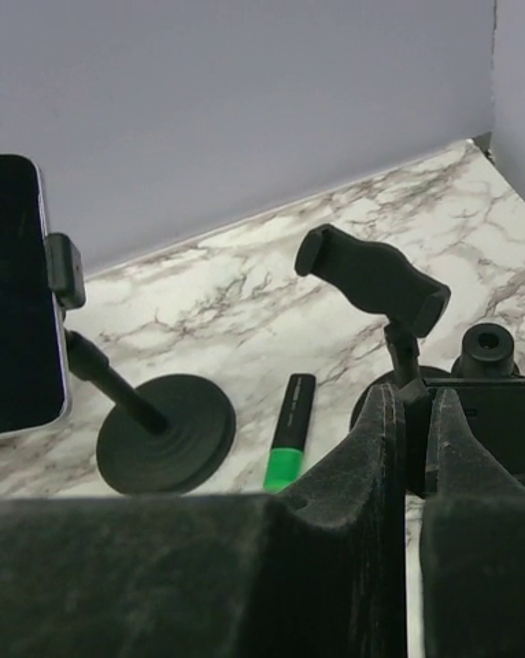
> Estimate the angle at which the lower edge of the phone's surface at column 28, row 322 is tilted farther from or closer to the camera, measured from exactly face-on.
15 deg closer
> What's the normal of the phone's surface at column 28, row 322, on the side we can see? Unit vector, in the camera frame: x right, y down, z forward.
x=0.04, y=-0.23, z=-0.97
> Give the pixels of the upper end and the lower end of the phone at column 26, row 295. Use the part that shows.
column 17, row 155 and column 36, row 430
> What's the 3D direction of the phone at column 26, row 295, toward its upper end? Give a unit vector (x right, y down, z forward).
x=-0.13, y=-0.97, z=0.22
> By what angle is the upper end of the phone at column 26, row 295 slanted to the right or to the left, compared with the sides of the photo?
4 deg left
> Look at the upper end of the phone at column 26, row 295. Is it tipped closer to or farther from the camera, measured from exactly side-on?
Farther
